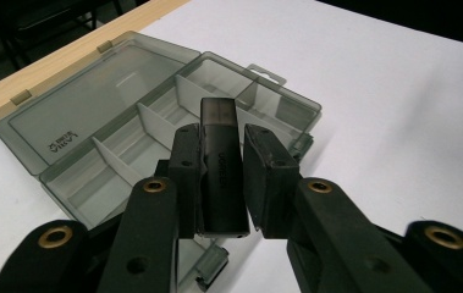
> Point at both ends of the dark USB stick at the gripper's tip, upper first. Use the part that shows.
(217,97) and (225,237)
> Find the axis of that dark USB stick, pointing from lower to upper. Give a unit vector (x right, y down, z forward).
[-0.07, -0.83, 0.56]
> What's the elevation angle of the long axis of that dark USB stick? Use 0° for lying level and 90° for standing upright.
2 degrees.
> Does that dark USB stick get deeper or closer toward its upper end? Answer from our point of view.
Deeper.
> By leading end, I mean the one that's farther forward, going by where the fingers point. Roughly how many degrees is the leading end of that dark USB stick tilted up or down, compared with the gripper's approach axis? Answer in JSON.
{"direction": "up", "degrees": 38}
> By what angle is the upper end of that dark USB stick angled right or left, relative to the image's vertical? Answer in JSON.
{"direction": "left", "degrees": 3}
